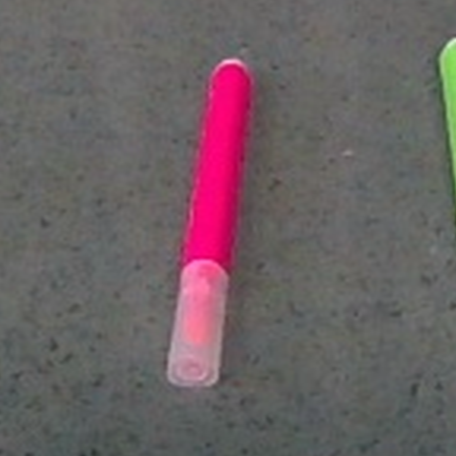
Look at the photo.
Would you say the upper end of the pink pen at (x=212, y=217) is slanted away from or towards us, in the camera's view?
Away from us
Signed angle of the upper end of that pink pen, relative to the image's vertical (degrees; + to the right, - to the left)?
7
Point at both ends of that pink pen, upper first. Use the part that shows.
(x=233, y=60) and (x=191, y=386)
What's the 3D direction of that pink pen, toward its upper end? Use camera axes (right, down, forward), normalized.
[0.08, -0.75, 0.65]
